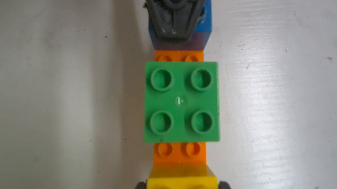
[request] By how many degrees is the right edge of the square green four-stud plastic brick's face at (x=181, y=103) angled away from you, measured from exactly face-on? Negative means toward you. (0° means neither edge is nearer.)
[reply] -1
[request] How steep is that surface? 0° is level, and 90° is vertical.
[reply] 4 degrees
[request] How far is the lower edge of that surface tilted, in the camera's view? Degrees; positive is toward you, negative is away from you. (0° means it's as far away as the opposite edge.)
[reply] 2
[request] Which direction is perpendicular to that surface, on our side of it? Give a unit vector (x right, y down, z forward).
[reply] (-0.09, -0.08, -0.99)
